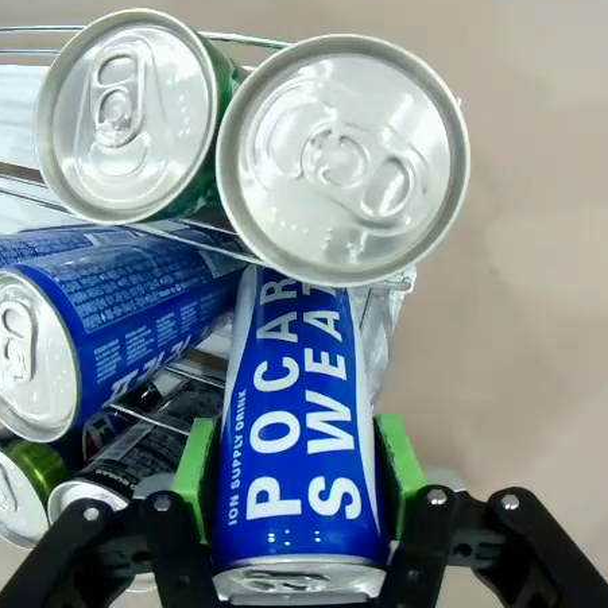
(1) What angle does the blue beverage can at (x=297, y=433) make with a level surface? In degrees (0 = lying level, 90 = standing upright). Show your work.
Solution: Ends: upper (x=296, y=266); lower (x=299, y=600)
Axis, lower to upper (right, down, forward): [-0.01, -0.67, 0.75]
Up: [-0.19, 0.22, -0.96]
Result: 59°.
